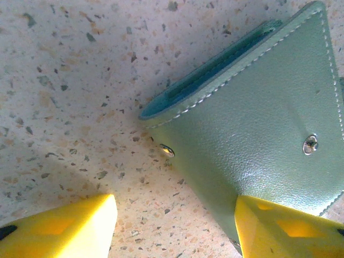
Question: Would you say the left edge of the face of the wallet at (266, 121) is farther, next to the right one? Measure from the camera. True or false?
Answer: False

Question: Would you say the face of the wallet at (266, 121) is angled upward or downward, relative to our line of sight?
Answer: Down

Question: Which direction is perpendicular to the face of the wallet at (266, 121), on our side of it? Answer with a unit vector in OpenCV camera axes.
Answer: (0.32, 0.30, -0.90)

